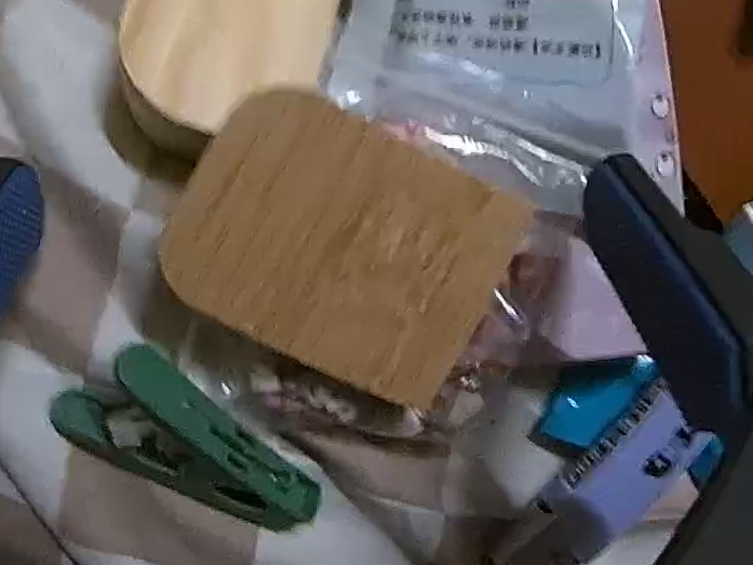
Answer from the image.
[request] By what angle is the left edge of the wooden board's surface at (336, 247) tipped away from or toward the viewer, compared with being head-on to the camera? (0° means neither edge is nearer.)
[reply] 6 degrees toward the viewer
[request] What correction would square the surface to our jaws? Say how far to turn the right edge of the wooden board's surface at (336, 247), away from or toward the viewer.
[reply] turn it 3 degrees toward the viewer
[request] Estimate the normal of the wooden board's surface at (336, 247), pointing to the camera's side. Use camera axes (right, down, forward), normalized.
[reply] [0.16, 0.18, -0.97]
